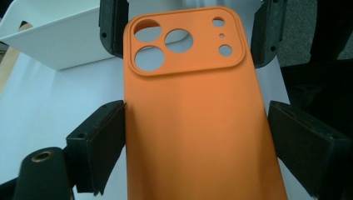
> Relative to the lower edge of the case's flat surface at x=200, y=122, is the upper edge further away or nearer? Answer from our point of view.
further away
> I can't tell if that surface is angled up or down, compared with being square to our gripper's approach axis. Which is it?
up
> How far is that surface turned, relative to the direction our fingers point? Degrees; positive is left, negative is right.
2
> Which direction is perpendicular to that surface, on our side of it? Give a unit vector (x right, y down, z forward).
x=-0.02, y=-0.28, z=-0.96
